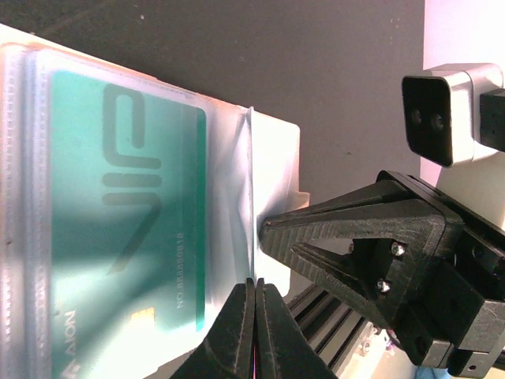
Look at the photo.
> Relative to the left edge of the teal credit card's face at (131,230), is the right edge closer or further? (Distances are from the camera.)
Further.
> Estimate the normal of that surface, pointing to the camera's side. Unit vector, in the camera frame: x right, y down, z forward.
(0.78, 0.03, -0.63)
